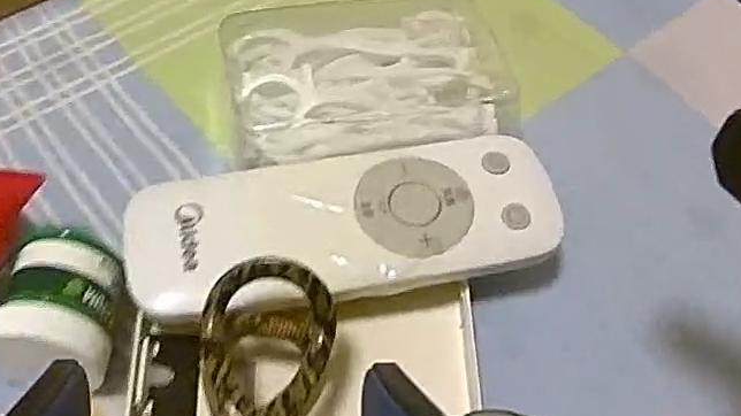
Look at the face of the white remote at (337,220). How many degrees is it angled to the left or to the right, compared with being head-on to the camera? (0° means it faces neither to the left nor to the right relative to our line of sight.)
3° right
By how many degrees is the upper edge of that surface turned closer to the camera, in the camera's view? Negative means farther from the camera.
-32
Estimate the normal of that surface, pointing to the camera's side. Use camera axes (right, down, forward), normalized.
[0.08, -0.54, -0.84]
